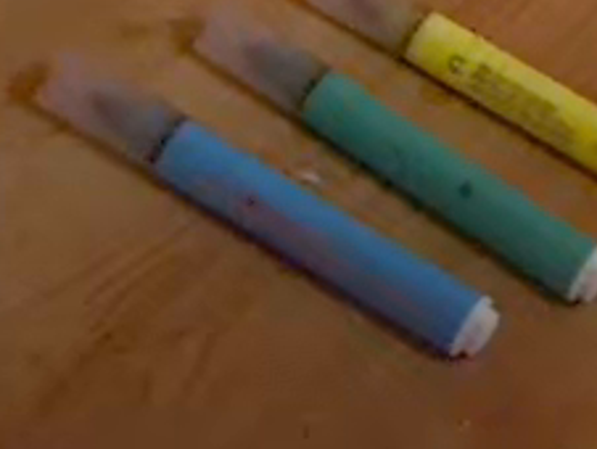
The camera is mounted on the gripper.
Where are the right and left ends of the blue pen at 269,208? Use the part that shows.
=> 484,341 and 39,65
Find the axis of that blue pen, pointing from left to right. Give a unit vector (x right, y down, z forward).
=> x=0.78, y=0.53, z=-0.34
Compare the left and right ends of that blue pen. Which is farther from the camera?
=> The left end.
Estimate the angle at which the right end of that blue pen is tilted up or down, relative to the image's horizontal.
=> 32 degrees down.
